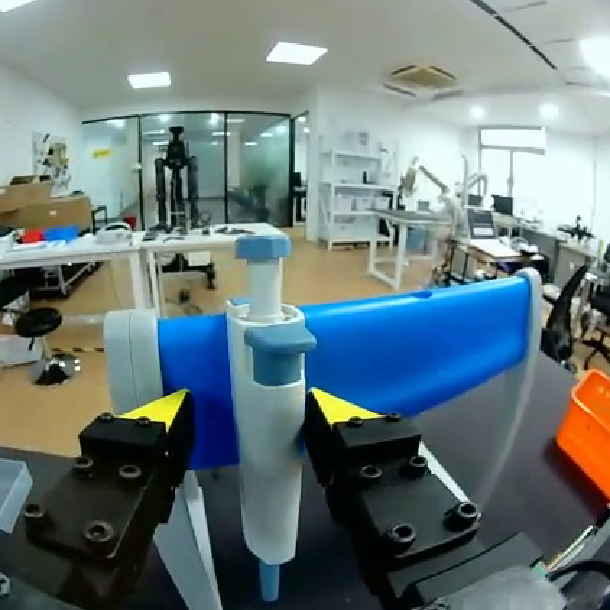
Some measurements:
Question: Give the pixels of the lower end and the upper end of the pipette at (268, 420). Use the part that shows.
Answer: (268, 600) and (263, 233)

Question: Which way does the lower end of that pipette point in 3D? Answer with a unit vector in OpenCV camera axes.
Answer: x=0.02, y=0.99, z=0.12

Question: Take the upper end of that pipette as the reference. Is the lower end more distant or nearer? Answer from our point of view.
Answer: more distant

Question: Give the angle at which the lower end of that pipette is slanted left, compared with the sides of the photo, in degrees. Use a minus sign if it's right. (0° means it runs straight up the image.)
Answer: -1

